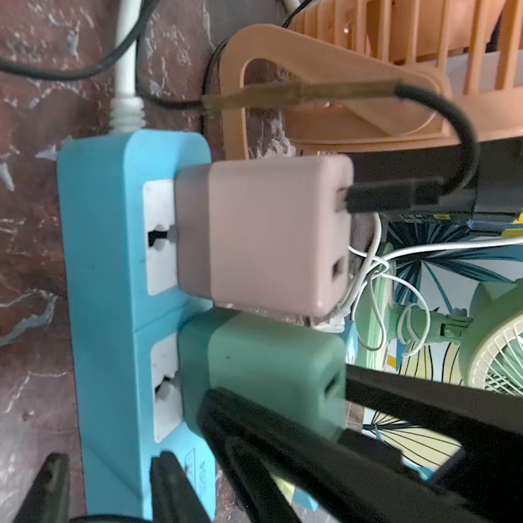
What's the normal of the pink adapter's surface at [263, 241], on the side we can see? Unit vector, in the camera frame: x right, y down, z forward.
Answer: x=-0.34, y=0.21, z=-0.92
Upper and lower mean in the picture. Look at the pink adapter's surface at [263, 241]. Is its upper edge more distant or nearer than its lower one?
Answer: Nearer
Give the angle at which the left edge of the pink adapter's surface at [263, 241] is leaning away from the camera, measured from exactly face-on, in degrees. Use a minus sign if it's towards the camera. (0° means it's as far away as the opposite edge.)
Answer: 20
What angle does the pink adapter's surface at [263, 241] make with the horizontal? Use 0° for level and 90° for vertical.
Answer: 88°
